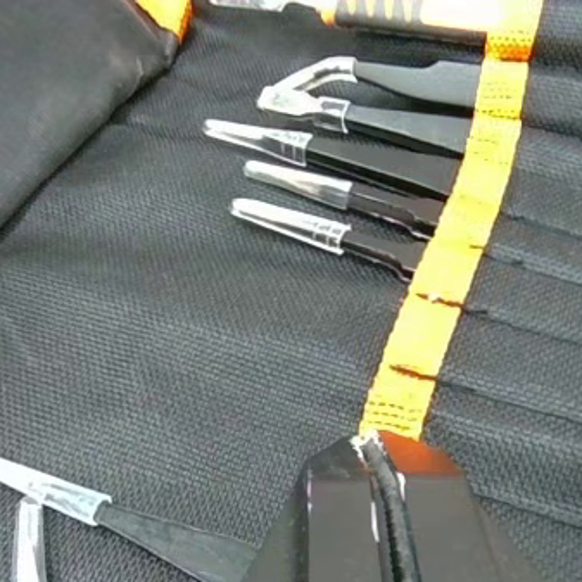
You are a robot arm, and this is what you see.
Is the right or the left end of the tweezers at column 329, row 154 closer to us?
the right end
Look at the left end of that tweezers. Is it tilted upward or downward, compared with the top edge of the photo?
upward
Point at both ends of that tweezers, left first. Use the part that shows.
column 204, row 127 and column 454, row 182
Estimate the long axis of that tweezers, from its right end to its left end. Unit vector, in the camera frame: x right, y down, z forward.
[-0.89, -0.26, 0.39]
